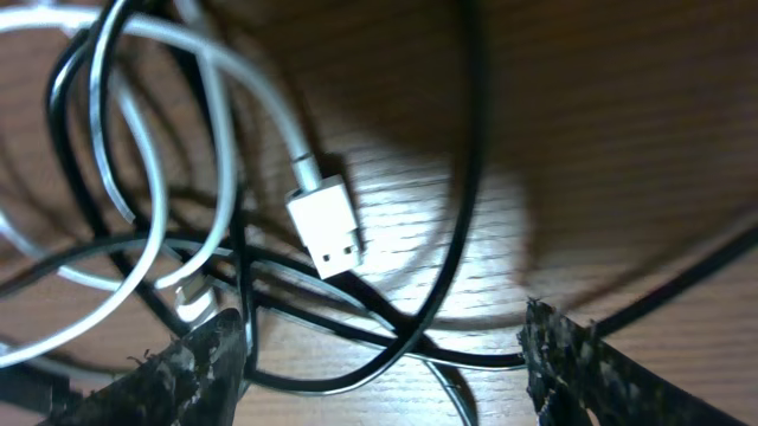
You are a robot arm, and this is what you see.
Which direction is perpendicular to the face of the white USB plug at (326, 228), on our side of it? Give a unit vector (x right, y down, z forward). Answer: (0.02, 0.41, -0.91)
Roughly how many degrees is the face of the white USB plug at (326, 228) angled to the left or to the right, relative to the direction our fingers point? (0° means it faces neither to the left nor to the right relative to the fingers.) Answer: 1° right
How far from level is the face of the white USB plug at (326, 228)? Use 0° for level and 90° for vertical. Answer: 8°
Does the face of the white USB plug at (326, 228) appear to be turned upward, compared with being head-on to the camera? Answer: no
